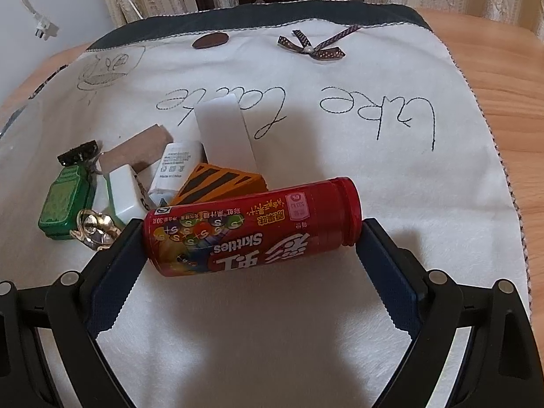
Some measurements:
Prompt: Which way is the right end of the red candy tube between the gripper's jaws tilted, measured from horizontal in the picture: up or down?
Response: up

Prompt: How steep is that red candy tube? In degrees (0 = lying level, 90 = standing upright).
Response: 5°

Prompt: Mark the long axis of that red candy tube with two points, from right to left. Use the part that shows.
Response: (360, 204) and (145, 248)

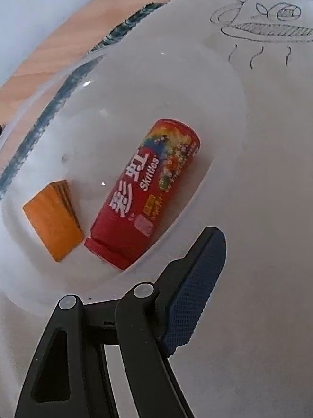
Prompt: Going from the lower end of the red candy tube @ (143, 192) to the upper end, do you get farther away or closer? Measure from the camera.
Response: farther away

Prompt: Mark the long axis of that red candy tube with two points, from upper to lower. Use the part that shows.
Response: (185, 123) and (108, 263)

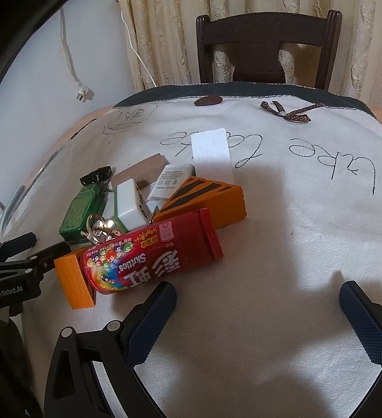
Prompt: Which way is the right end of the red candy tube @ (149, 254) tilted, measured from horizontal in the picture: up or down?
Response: up

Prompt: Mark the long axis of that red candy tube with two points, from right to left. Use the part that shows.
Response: (215, 230) and (85, 278)

